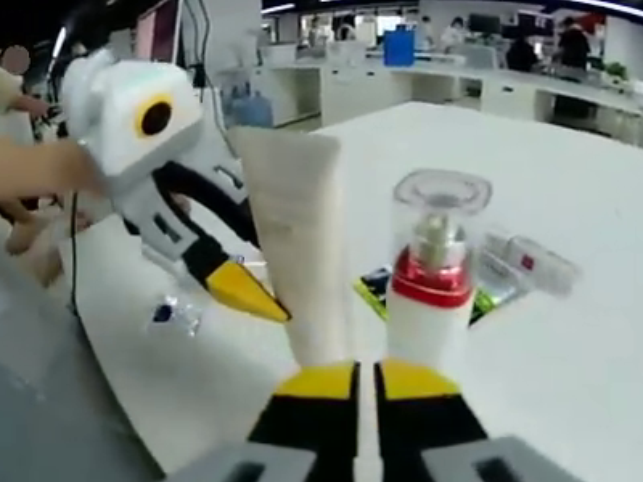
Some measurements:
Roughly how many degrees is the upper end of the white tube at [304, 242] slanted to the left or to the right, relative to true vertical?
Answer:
to the left by 1 degree
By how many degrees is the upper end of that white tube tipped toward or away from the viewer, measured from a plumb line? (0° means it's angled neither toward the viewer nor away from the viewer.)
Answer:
away from the viewer by 4 degrees
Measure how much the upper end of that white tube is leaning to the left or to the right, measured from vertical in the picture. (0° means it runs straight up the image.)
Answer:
to the left by 10 degrees
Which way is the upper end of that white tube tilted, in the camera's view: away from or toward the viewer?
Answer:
toward the viewer
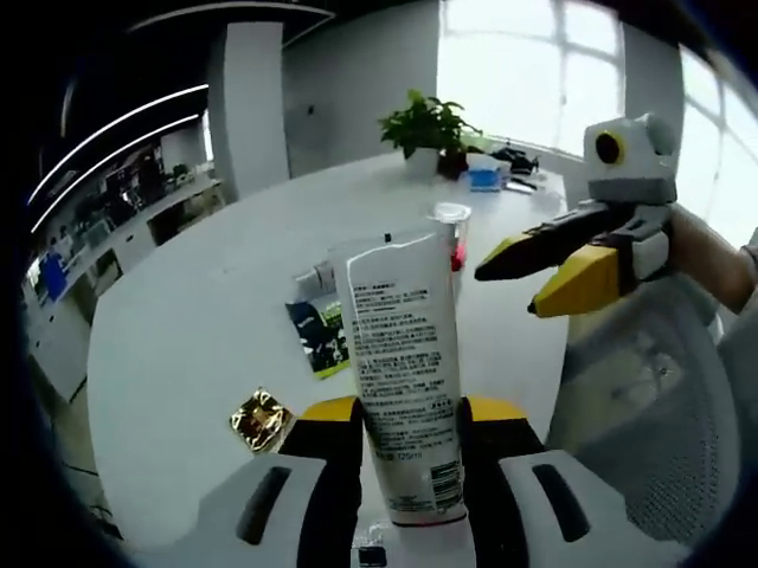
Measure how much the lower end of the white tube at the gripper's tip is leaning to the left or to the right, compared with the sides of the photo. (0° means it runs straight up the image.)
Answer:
to the right by 6 degrees
